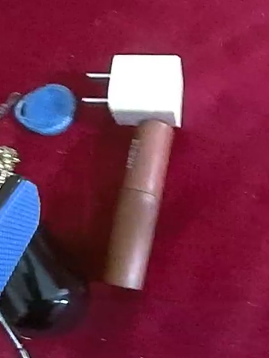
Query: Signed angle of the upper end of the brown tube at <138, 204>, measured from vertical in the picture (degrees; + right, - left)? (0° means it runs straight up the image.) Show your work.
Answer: Ends: upper <157, 120>; lower <120, 286>
Result: 12
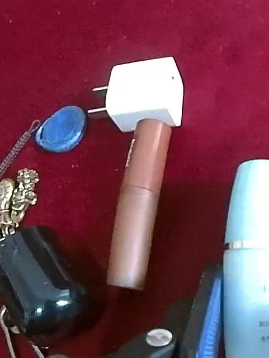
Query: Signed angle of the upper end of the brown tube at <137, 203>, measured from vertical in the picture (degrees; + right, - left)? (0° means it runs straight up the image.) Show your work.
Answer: Ends: upper <155, 119>; lower <124, 287>
Result: 10
